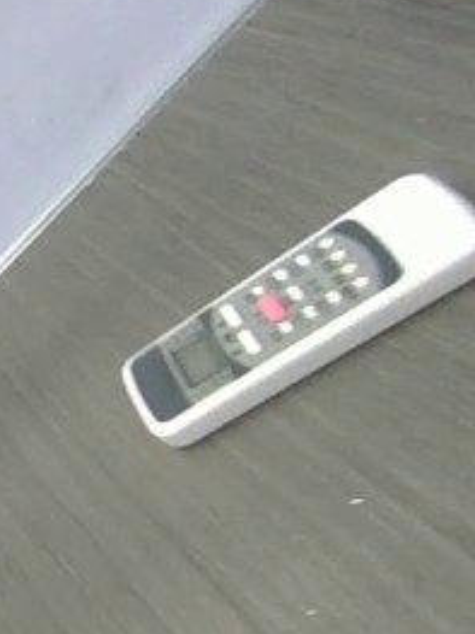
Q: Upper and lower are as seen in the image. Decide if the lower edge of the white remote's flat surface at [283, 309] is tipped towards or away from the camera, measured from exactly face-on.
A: Towards the camera
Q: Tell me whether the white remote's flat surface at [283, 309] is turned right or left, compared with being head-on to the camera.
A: Left
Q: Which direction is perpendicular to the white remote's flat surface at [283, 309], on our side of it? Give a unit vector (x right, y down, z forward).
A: (-0.53, -0.51, -0.68)
